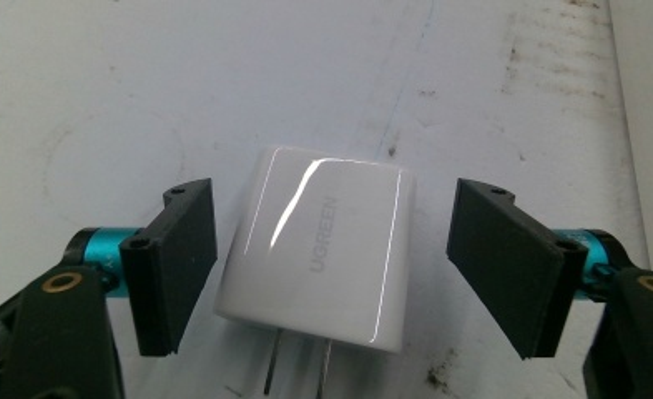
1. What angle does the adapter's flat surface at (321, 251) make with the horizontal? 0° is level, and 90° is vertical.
1 degree.
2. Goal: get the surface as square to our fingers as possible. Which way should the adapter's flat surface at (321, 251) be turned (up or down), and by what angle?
Turn it down by 41 degrees.
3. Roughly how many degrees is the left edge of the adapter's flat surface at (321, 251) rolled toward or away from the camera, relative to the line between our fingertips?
0 degrees.
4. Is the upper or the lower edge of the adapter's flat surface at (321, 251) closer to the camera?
Lower.
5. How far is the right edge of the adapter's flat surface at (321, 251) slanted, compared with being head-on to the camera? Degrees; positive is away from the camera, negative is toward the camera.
3
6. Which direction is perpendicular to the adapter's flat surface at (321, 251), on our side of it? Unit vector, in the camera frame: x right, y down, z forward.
(0.07, -0.41, -0.91)
